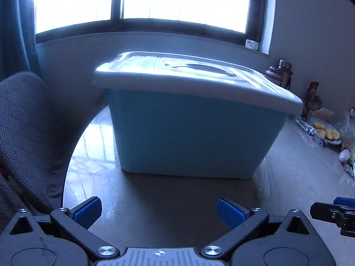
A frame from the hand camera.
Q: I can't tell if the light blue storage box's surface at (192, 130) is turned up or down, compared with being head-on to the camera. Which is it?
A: down
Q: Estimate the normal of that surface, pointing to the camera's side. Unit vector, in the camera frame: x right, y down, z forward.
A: x=0.04, y=0.62, z=-0.78
